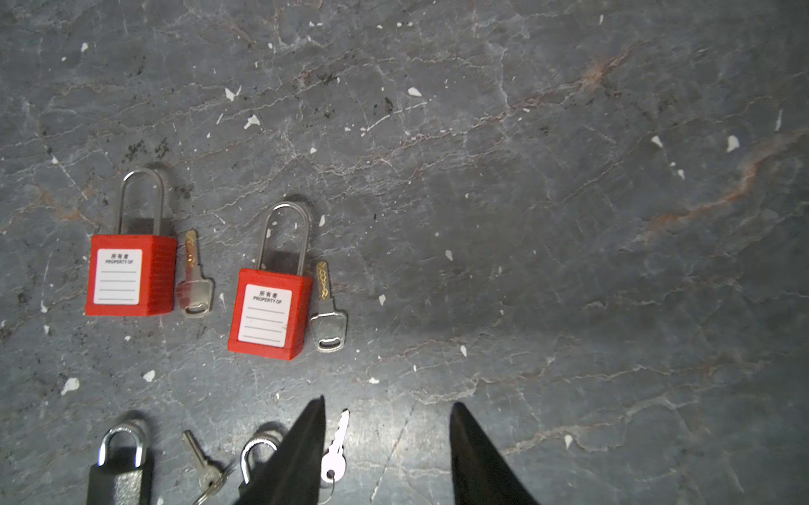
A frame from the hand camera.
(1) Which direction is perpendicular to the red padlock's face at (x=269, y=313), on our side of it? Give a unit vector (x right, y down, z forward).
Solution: [0.04, -0.08, -1.00]
